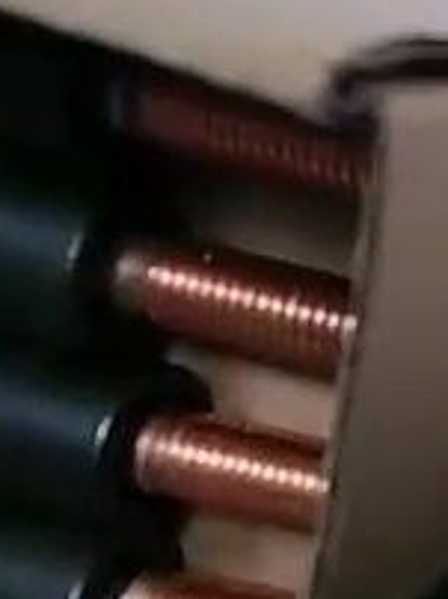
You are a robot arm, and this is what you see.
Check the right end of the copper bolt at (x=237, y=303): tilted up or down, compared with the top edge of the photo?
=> Down.
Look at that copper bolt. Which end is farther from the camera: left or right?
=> Left.
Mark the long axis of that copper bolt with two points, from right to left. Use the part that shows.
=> (x=353, y=335) and (x=114, y=269)
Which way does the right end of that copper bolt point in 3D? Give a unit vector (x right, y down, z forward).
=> x=0.87, y=0.25, z=-0.43
